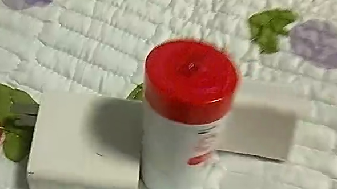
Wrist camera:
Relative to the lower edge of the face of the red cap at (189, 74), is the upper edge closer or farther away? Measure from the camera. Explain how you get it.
Normal (right, down, forward): [0.06, -0.60, -0.80]
Result: Farther away.
